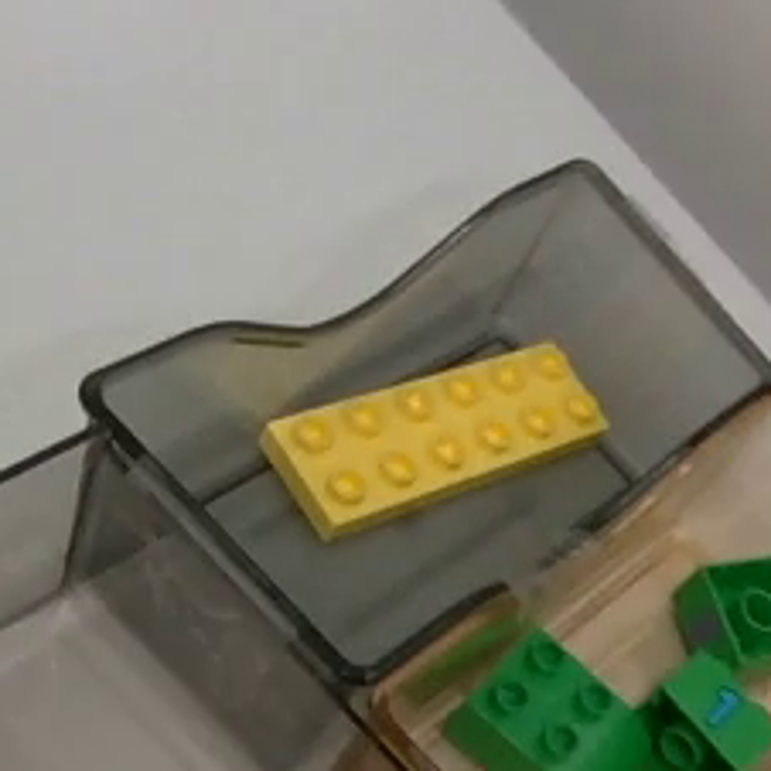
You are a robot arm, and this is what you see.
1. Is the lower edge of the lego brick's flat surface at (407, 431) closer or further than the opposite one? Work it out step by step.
Normal (right, down, forward): x=0.33, y=-0.54, z=-0.77
Result: Closer.
